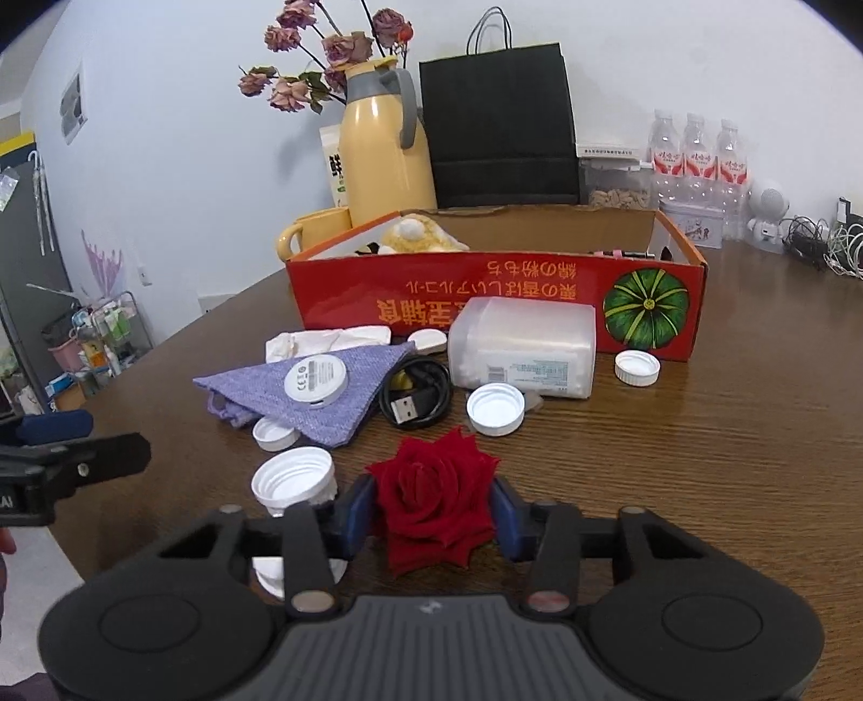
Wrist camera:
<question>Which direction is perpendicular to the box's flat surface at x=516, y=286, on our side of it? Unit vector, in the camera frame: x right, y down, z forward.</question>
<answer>x=-0.37, y=0.51, z=-0.78</answer>
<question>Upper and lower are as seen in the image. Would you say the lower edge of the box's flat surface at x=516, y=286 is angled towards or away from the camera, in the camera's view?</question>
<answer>away</answer>
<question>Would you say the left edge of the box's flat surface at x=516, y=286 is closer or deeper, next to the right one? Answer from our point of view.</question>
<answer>deeper</answer>
